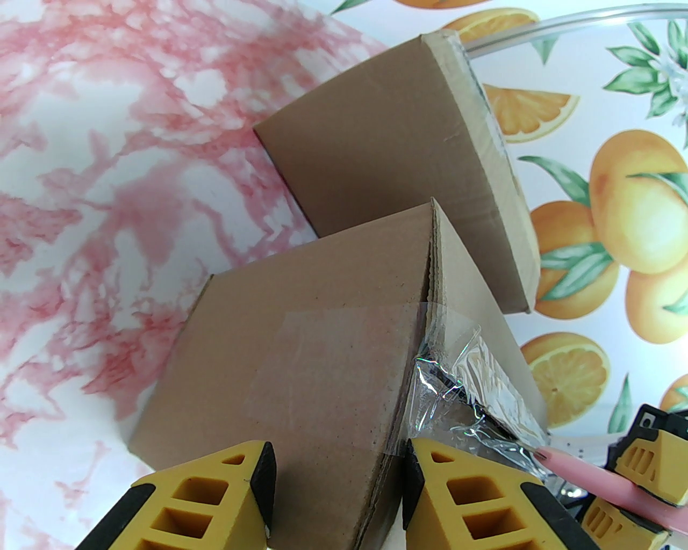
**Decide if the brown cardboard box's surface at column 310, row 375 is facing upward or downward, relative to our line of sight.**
upward

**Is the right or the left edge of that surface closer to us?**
the right edge

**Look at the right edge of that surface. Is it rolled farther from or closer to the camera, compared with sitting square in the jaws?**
closer to the camera

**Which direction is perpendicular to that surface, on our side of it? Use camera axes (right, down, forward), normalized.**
[-0.59, -0.59, -0.54]

